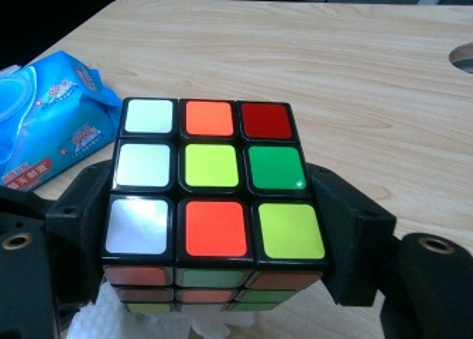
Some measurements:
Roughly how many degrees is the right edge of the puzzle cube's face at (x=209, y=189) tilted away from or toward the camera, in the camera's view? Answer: away from the camera by 8°
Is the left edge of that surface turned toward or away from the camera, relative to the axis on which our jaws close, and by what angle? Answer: 0°
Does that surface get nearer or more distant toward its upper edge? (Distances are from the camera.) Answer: more distant
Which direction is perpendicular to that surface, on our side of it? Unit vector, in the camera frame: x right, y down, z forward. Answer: (0.18, -0.53, -0.83)
